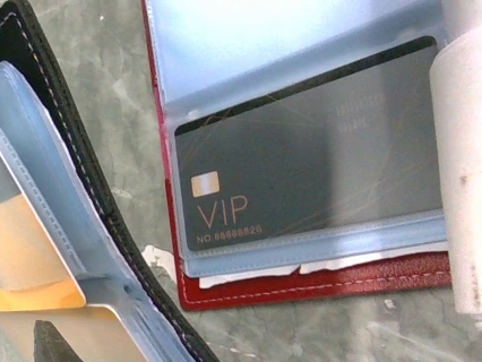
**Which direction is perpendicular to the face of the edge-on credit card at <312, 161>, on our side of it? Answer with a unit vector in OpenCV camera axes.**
(-0.36, -0.19, -0.92)

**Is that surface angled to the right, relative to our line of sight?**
no

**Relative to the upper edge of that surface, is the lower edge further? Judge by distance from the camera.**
no

